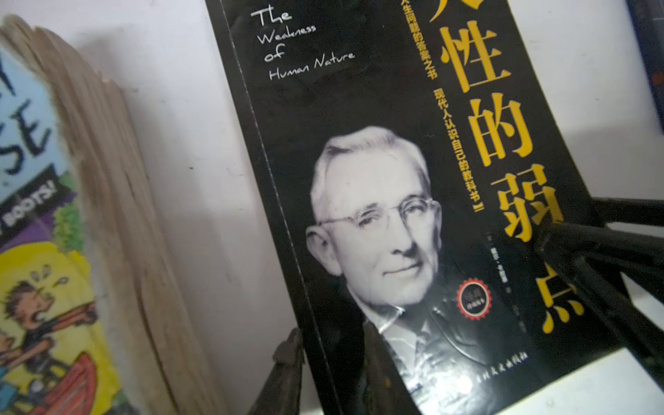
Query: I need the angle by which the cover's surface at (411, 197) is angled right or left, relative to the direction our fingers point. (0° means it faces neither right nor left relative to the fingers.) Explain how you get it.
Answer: Normal (right, down, forward): [0.10, -0.13, -0.99]
Fingers: [0.00, -0.46, 0.89]
Result: 7° right.
